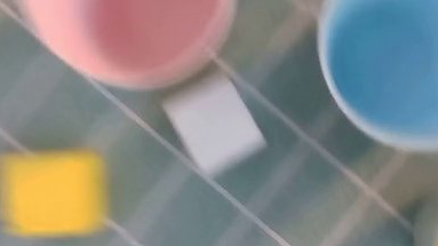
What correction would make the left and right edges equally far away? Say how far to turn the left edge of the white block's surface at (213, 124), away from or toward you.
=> Turn it 5 degrees toward me
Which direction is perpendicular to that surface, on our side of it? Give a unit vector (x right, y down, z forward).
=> x=-0.07, y=0.02, z=-1.00
